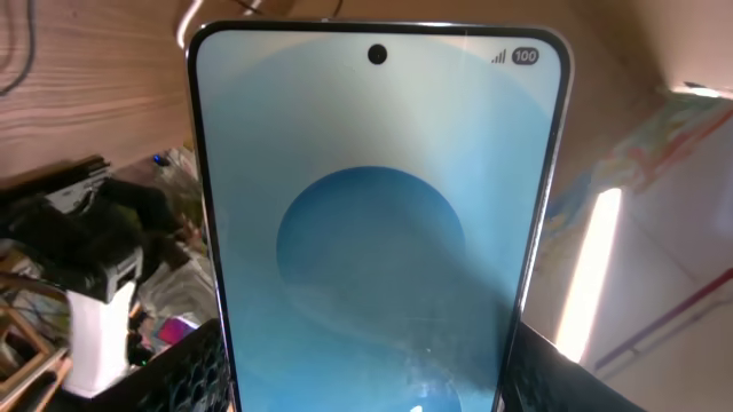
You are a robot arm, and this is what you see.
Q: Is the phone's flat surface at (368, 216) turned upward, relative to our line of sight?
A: no
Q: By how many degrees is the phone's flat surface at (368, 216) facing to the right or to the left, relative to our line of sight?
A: left by 1°
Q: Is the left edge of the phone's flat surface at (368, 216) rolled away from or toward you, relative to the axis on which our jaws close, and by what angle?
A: away by 1°
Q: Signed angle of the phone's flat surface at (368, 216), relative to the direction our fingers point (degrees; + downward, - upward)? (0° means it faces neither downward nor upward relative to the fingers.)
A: -7
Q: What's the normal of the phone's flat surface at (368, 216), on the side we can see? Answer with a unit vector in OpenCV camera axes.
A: x=-0.02, y=0.33, z=-0.94
